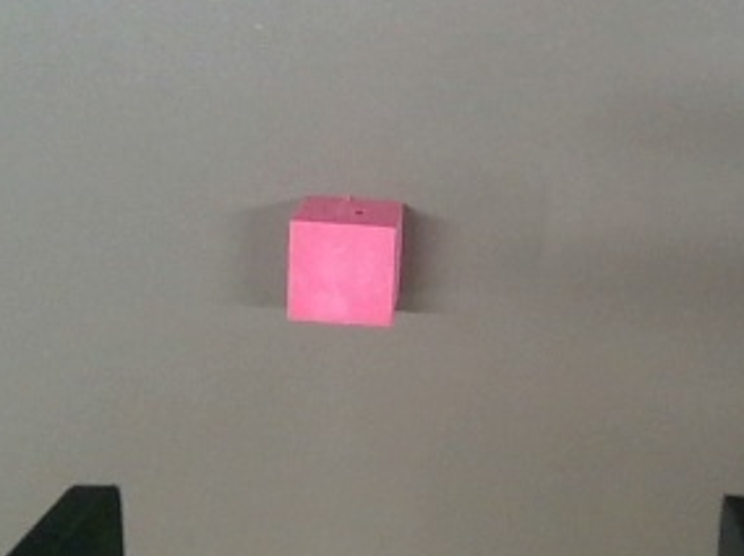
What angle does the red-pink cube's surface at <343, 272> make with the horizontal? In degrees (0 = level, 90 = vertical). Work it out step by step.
Normal (right, down, forward): [-0.12, 0.31, -0.94]
Up: [-0.09, 0.30, -0.95]
Result: 2 degrees.
